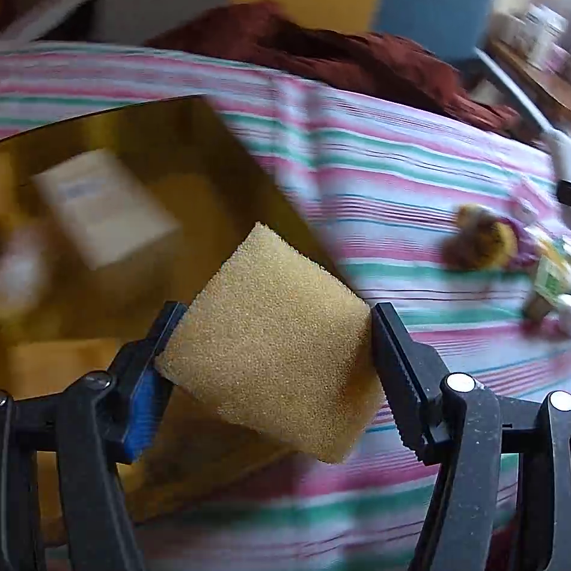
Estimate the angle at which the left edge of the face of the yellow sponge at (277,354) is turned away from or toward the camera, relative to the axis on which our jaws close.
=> Toward by 15 degrees
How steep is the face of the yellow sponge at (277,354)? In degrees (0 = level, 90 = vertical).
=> 13 degrees
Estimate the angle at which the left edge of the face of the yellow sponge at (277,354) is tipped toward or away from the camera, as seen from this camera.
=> Toward by 16 degrees
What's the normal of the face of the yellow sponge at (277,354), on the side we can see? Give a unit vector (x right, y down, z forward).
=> [0.30, -0.29, -0.91]
